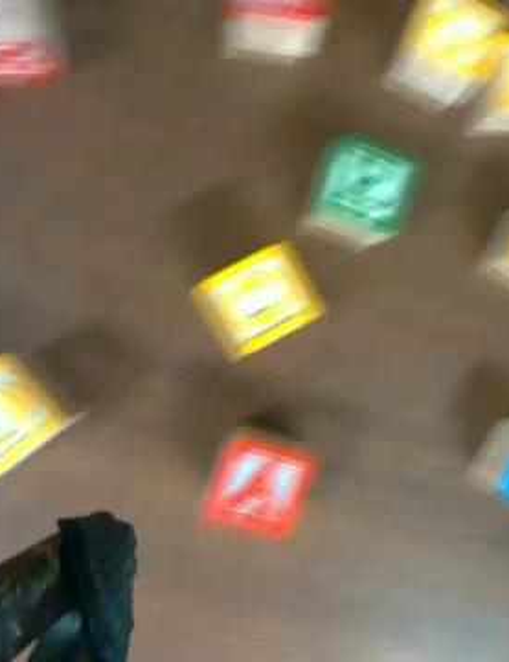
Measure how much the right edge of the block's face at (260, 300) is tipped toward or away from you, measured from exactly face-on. 1° away
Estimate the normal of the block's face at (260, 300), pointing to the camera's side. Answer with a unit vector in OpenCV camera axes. (0.00, 0.01, -1.00)
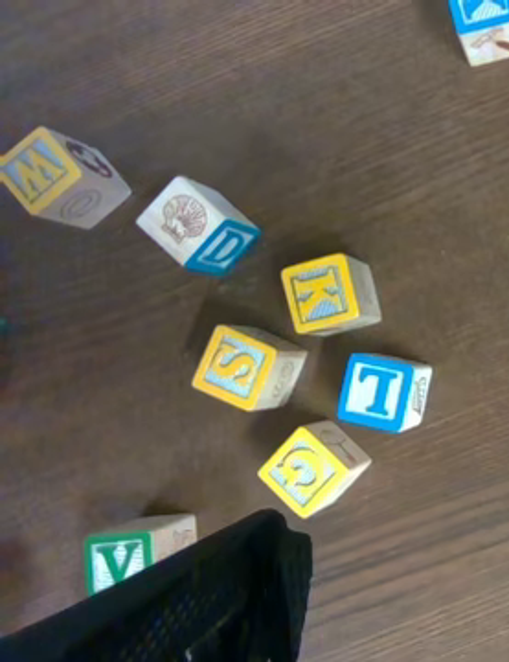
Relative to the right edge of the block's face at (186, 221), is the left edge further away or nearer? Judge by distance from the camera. Further away
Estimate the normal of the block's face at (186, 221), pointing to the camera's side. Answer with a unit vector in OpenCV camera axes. (-0.49, -0.04, -0.87)
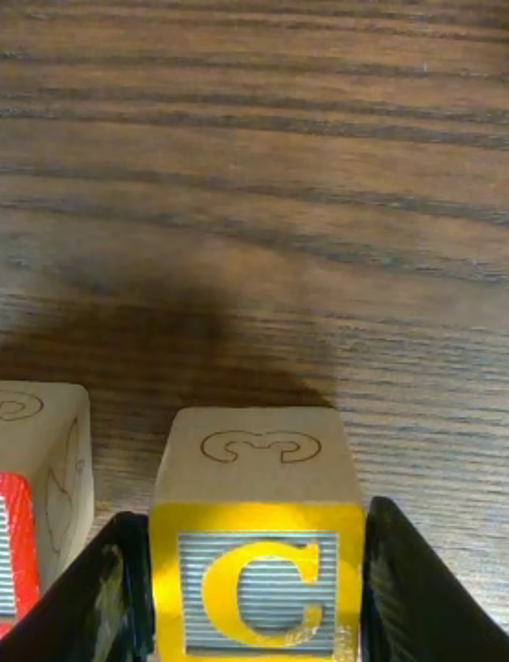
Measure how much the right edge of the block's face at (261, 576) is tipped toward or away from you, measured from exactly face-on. 0°
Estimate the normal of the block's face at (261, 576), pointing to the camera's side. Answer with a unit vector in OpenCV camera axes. (-0.01, 0.23, -0.97)
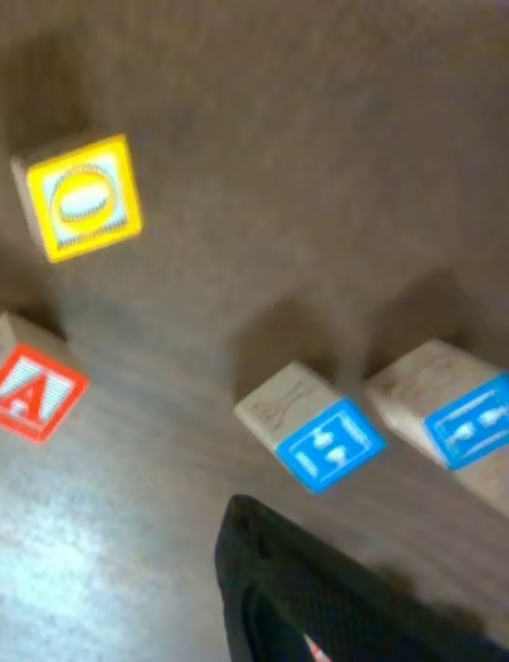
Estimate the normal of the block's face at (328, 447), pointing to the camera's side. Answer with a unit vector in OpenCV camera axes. (0.46, 0.38, -0.80)
